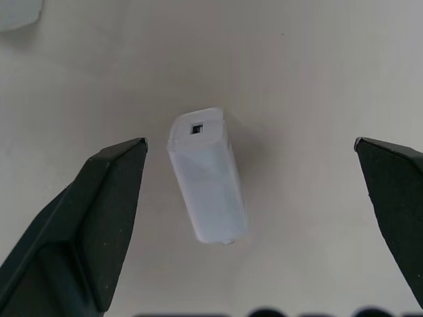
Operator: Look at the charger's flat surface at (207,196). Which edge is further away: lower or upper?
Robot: the lower edge
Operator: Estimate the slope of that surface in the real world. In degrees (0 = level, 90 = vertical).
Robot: 3 deg
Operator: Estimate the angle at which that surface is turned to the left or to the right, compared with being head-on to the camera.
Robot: 0 deg
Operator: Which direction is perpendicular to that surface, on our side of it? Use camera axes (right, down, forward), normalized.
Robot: (0.01, 0.49, -0.87)
